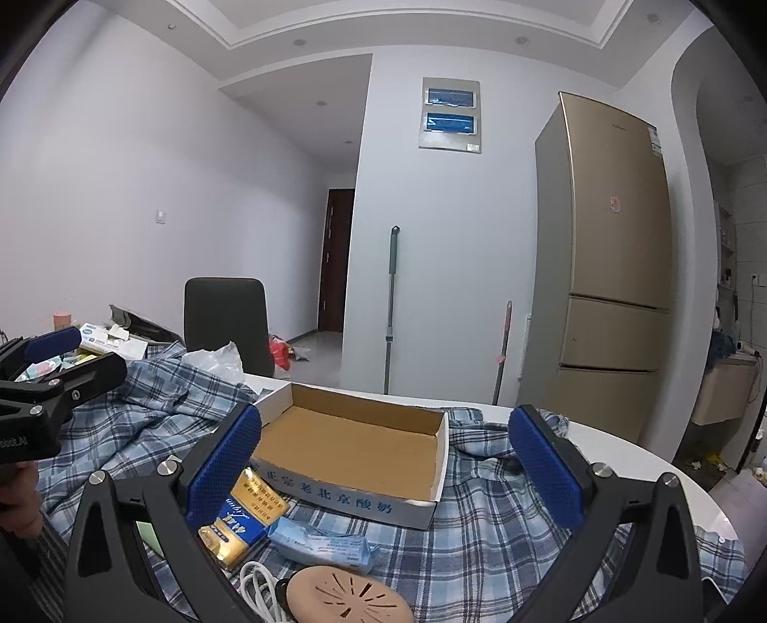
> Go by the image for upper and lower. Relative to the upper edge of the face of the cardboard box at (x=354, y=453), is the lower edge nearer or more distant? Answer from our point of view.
nearer
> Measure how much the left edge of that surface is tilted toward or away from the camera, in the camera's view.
toward the camera by 5 deg
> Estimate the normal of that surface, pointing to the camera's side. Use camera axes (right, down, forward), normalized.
x=0.09, y=-0.98, z=-0.15
